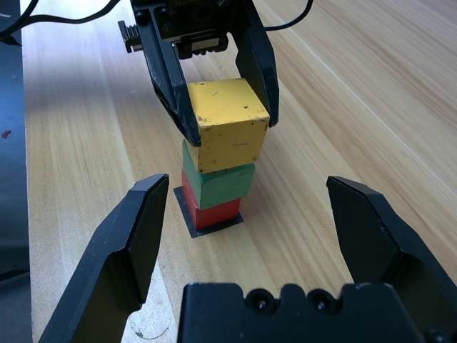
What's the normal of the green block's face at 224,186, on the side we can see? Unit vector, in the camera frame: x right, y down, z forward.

(0.37, 0.73, -0.58)

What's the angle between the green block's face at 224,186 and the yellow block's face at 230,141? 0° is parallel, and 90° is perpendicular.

5°

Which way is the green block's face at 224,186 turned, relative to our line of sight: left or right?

Right

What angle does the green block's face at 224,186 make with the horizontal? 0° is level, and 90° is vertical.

84°

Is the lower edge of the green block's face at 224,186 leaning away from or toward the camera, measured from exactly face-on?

Away

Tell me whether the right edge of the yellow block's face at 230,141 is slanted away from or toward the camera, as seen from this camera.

Away

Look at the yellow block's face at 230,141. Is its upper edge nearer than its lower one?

Yes

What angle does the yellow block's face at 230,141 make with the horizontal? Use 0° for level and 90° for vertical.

80°

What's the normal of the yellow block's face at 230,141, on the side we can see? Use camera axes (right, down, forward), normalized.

(0.33, 0.69, -0.64)

